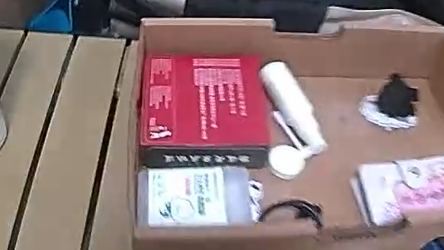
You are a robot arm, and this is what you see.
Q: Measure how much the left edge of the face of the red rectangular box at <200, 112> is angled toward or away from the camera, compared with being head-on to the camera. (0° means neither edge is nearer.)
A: 5 deg toward the camera
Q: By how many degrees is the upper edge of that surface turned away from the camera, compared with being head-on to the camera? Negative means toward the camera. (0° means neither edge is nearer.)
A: 39
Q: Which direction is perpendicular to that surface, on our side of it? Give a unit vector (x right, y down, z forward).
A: x=0.10, y=-0.62, z=-0.78
